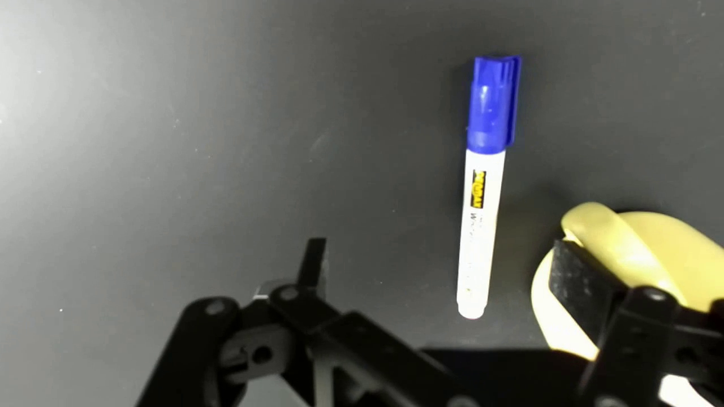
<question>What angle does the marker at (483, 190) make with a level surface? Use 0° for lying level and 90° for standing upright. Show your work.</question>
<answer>Ends: lower (467, 318); upper (499, 56)
Axis, upper to lower (right, down, forward): (0.04, 0.86, 0.51)
Up: (0.01, 0.49, -0.87)
Result: 1 degree</answer>
